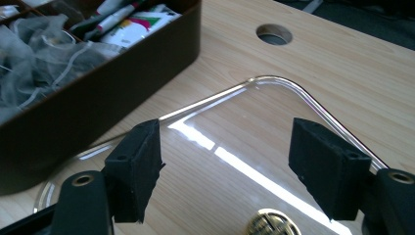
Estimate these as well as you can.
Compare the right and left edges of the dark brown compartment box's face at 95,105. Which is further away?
the right edge

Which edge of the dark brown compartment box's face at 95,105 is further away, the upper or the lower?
the lower edge

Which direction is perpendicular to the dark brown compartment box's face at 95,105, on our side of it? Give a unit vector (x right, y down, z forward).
[0.79, 0.53, -0.32]

